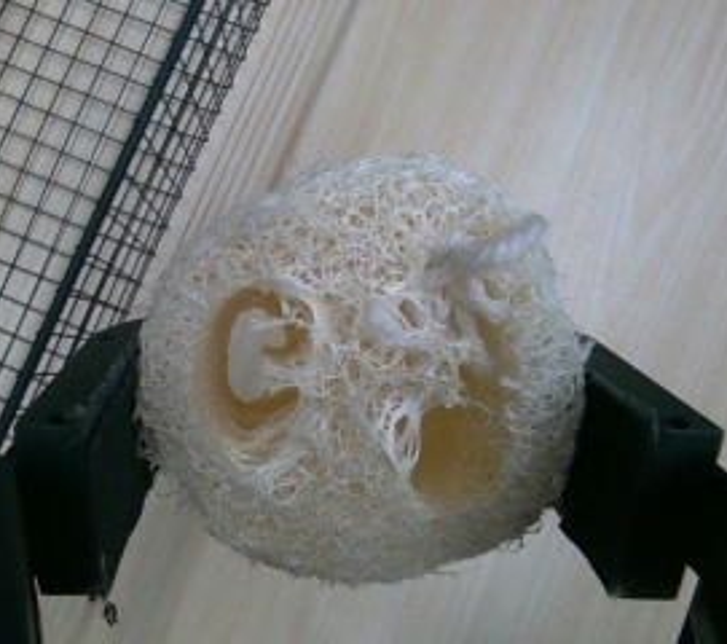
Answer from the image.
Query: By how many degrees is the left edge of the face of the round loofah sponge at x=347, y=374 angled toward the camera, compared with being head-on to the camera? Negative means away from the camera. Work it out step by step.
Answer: Normal (right, down, forward): (0.06, 0.16, -0.99)
Result: 2
